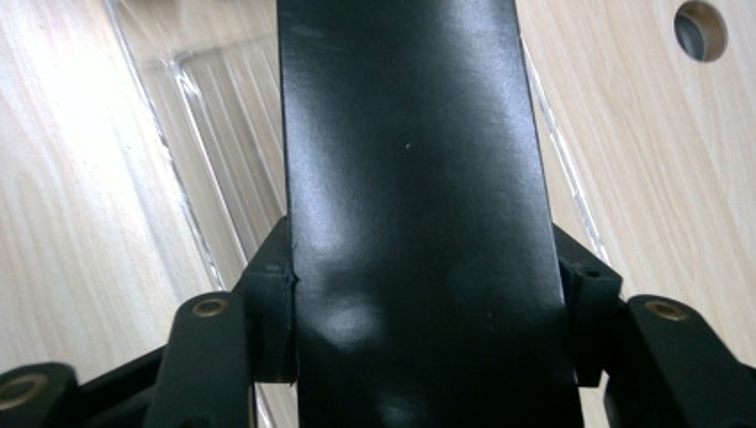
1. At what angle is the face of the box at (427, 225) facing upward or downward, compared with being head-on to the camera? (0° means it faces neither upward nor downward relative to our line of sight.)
Up by 8°
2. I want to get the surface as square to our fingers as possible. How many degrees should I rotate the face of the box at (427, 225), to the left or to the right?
0°
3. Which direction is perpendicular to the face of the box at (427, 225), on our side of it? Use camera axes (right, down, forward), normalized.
(0.00, -0.16, -0.99)
